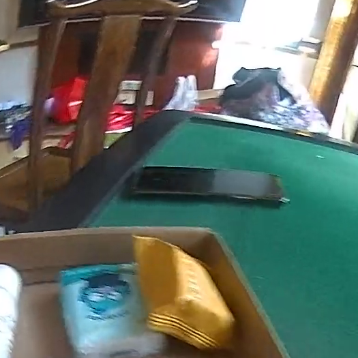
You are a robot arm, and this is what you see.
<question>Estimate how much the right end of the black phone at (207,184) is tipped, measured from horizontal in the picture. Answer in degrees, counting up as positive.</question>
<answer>-5</answer>
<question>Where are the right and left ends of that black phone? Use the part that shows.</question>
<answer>(288,193) and (126,180)</answer>
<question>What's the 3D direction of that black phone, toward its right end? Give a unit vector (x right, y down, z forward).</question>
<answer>(0.99, 0.10, -0.05)</answer>
